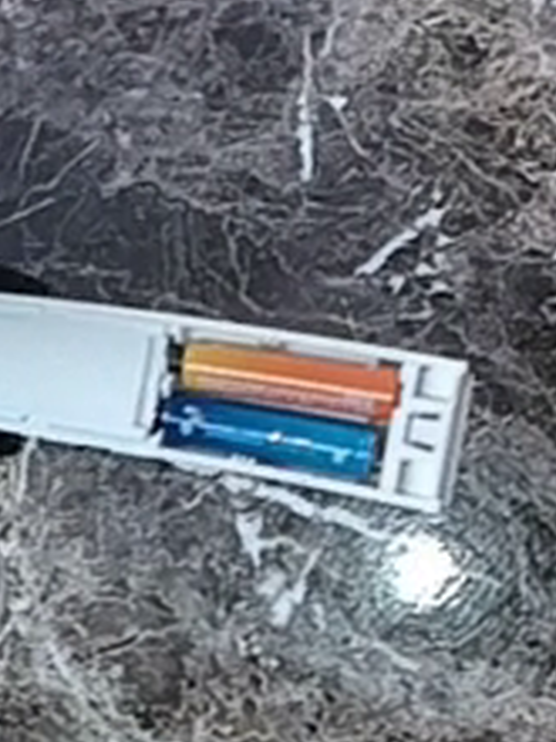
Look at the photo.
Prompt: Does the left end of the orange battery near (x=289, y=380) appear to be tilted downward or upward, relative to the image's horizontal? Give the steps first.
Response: Ends: left (x=179, y=364); right (x=398, y=399)
Result: Up

